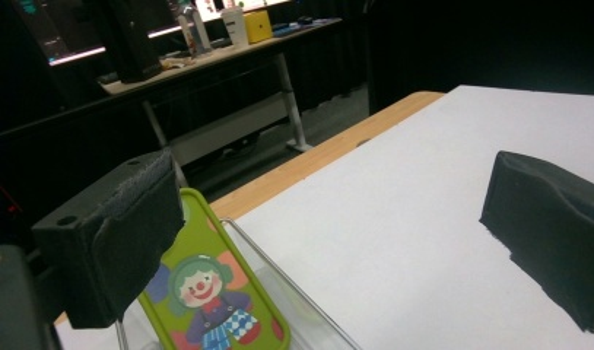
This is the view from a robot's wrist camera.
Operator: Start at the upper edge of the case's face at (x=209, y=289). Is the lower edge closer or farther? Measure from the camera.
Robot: closer
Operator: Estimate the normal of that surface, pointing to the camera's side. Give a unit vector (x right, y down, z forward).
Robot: x=0.16, y=-0.49, z=-0.86
